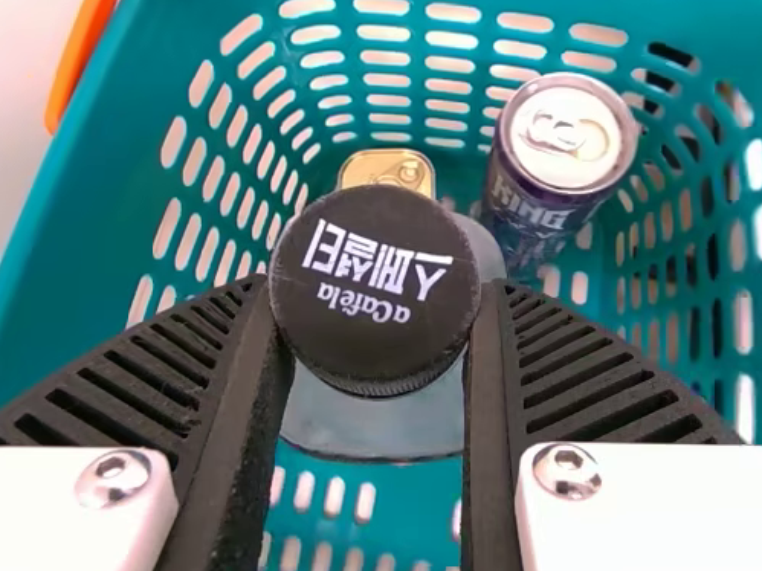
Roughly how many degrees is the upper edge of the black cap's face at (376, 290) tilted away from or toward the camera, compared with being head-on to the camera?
17° away from the camera.
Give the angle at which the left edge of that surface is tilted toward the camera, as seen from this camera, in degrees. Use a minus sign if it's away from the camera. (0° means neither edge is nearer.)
-3
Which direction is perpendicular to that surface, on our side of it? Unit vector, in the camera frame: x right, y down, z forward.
(-0.04, -0.29, -0.96)
